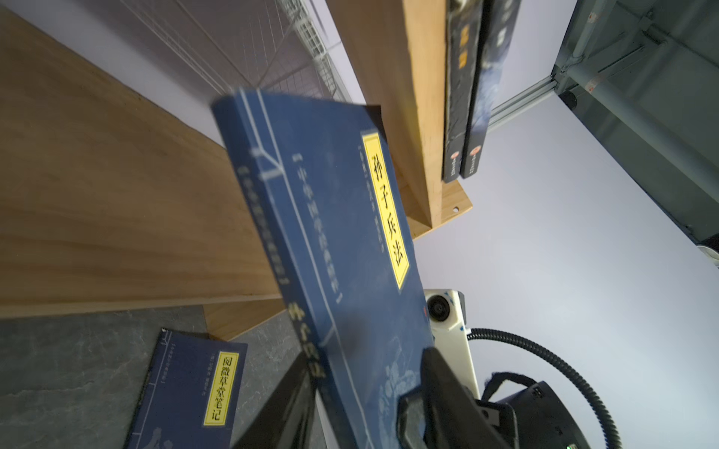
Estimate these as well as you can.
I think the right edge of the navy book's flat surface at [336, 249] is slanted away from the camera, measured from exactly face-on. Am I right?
yes
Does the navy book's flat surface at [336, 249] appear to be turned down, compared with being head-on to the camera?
no
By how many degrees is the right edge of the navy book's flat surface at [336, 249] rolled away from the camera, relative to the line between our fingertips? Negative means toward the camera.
65
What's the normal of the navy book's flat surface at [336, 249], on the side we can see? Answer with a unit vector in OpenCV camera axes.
(0.90, -0.15, -0.40)
